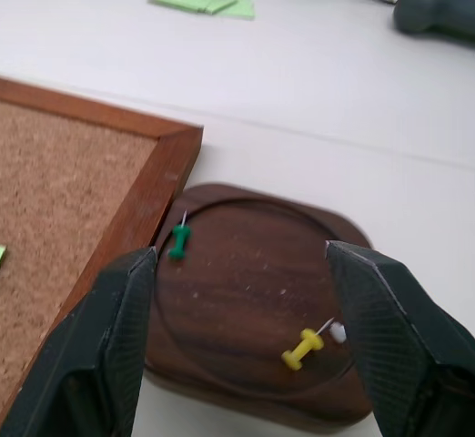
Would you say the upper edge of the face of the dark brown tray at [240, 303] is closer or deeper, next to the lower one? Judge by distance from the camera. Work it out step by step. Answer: Normal (right, down, forward): [0.17, -0.64, -0.75]
Result: Deeper.
